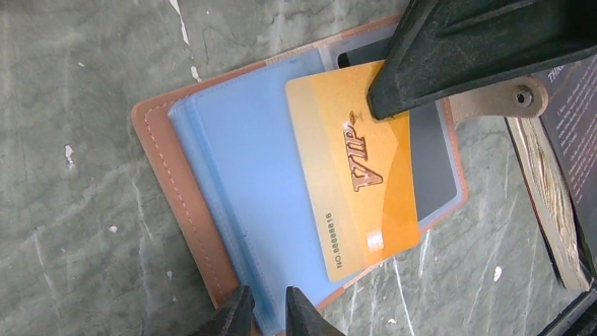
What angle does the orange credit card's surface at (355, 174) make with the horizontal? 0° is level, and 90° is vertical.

4 deg

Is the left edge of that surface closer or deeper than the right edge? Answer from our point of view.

closer

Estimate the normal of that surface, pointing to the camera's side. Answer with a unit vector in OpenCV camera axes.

[0.54, -0.01, -0.84]

